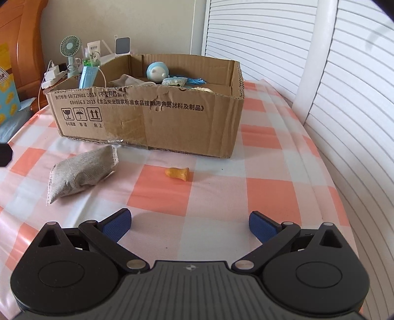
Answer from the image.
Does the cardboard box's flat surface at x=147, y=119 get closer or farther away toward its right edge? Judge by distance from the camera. closer
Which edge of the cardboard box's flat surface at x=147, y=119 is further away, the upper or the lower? lower
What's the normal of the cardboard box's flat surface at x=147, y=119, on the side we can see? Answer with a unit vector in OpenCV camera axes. x=-0.15, y=0.65, z=-0.74
